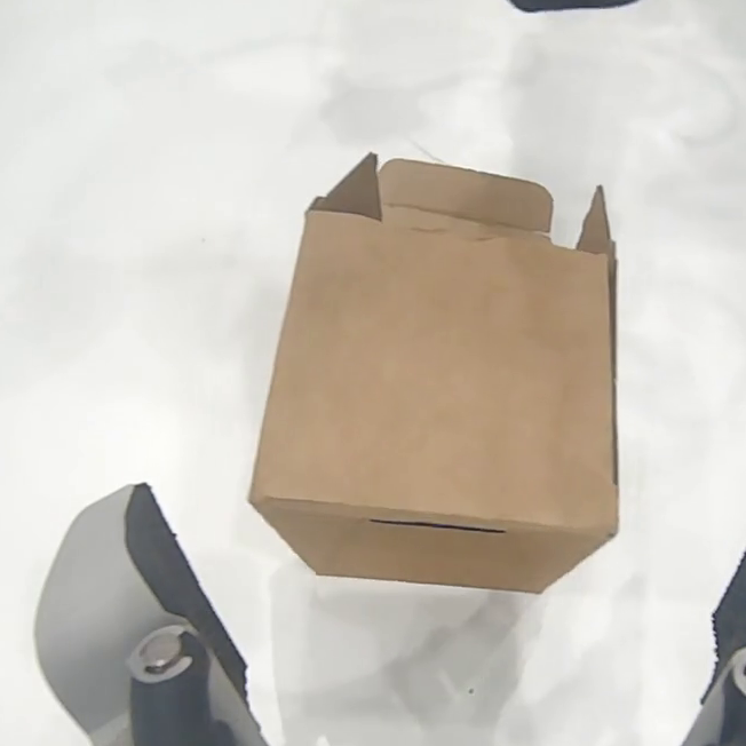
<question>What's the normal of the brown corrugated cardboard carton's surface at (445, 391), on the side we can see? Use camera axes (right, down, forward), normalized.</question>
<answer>[-0.07, -0.52, -0.85]</answer>
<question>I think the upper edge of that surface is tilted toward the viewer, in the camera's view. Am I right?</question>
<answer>no</answer>
